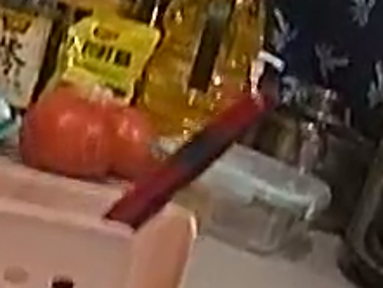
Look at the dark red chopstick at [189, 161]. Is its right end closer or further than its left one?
Closer.

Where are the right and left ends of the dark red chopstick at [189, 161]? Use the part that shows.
[264, 98] and [115, 226]

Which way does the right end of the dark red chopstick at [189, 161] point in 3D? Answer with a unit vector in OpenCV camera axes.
x=0.73, y=-0.66, z=-0.17

